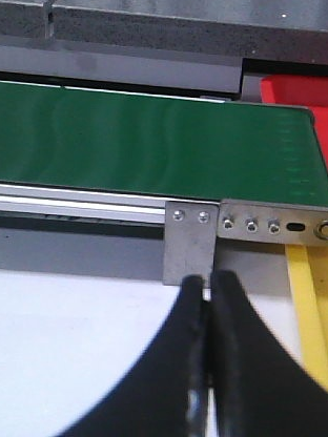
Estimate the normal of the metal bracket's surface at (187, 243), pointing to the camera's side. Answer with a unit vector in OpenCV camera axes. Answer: [-0.11, 0.59, -0.80]
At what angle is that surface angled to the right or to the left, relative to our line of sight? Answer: 5° left
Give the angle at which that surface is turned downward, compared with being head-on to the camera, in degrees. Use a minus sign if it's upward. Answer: 39
